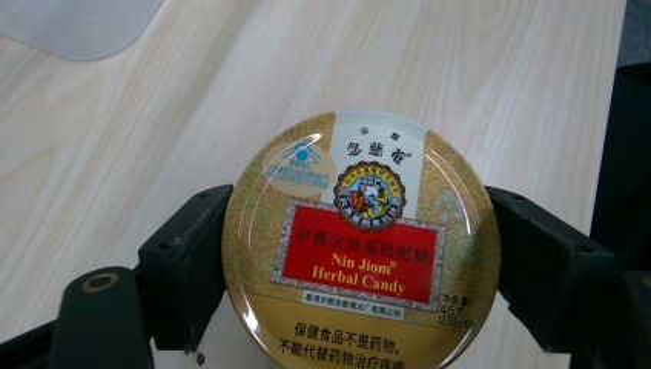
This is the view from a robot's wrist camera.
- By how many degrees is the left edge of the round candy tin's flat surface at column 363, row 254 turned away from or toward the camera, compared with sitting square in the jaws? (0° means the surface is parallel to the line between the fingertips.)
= 0 degrees
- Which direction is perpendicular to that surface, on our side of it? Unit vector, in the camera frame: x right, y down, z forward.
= x=-0.01, y=-0.17, z=-0.99
